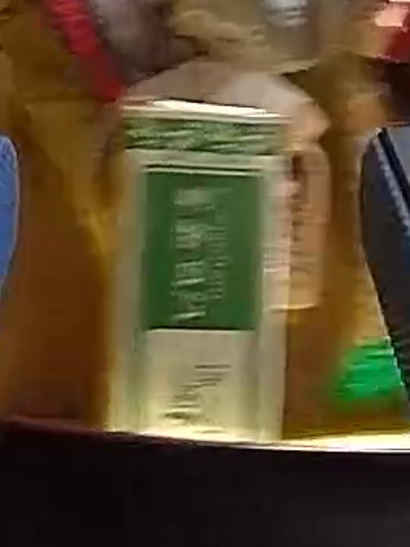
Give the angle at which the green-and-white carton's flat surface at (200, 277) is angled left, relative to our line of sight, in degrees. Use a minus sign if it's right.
0
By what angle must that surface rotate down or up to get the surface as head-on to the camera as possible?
Turn it down by 7 degrees.
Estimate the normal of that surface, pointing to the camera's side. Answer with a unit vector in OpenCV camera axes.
x=0.00, y=-0.12, z=-0.99
